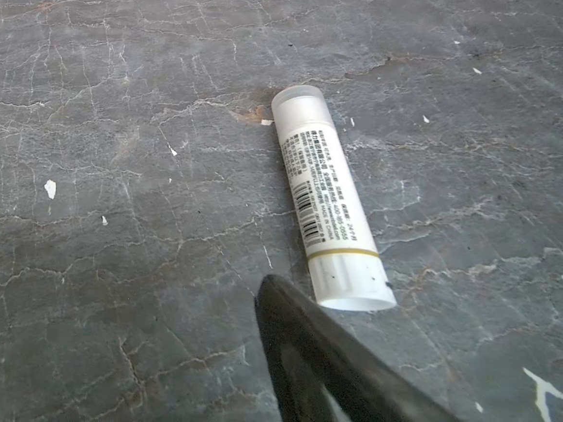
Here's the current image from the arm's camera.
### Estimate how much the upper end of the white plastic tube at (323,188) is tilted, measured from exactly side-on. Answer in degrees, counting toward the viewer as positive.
-25

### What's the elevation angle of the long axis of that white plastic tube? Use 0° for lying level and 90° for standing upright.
1°

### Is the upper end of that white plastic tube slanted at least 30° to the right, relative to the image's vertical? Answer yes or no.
no

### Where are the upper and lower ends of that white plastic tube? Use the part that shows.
(293,86) and (360,310)

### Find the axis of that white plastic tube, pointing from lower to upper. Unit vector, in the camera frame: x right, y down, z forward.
(-0.13, -0.93, 0.35)

